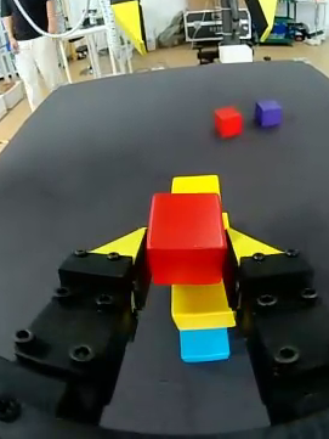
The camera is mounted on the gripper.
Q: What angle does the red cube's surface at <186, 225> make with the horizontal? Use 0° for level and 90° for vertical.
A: 4°
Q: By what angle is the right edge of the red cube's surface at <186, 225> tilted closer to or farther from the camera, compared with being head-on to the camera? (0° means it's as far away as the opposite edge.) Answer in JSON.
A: {"direction": "closer", "degrees": 3}
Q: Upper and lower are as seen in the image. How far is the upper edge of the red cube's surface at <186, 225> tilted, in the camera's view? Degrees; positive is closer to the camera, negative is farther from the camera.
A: -39
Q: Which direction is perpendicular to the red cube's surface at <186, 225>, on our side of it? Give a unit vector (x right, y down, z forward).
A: [-0.10, -0.65, -0.76]
